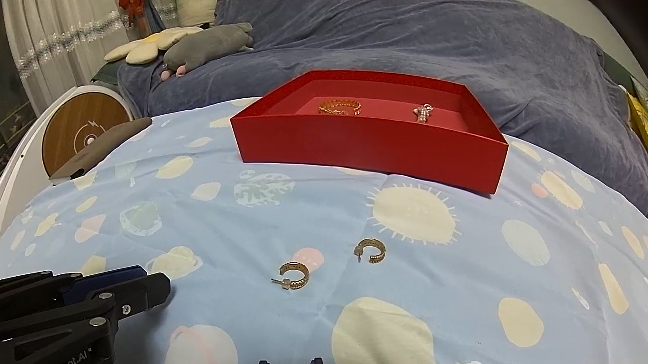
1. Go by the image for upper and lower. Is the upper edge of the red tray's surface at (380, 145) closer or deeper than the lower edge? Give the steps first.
Normal (right, down, forward): (-0.28, 0.54, -0.79)
Result: Closer.
